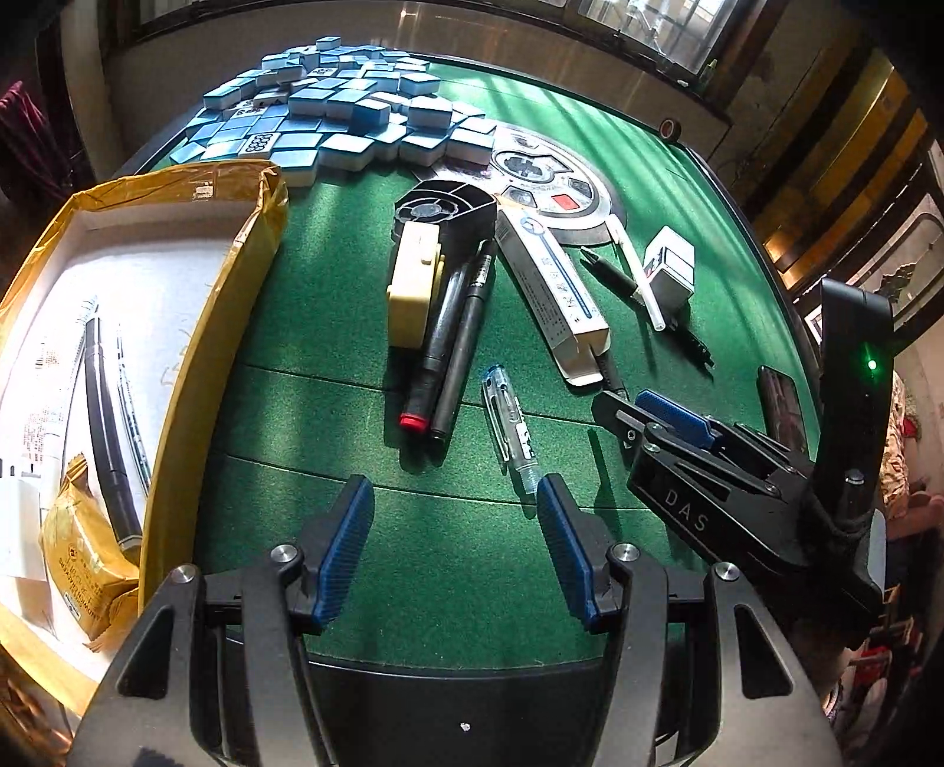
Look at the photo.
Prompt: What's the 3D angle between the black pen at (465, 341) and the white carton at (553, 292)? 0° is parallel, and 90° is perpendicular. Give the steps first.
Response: Ends: upper (491, 238); lower (439, 444)
Axis, lower to upper (right, down, forward): [0.20, -0.88, 0.43]
Other ends: upper (503, 205); lower (597, 382)
Other axis, lower to upper: [-0.34, -0.90, 0.29]
Result: 33 degrees

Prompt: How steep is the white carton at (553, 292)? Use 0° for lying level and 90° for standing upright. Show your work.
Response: Ends: upper (503, 205); lower (597, 382)
Axis, lower to upper (right, down, forward): [-0.34, -0.90, 0.29]
Up: [0.24, -0.43, -0.87]
Result: 3 degrees

